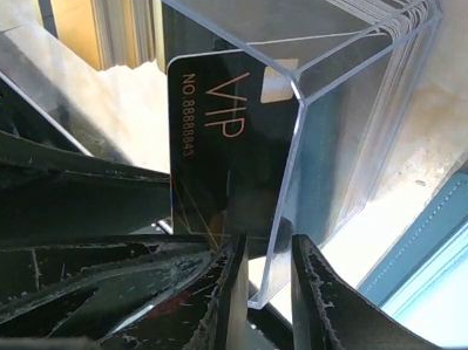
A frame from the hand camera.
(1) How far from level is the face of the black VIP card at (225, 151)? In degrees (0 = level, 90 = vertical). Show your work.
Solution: Normal (right, down, forward): x=-0.15, y=0.47, z=-0.87
Up: x=-0.71, y=0.48, z=-0.51
Result: 39 degrees.
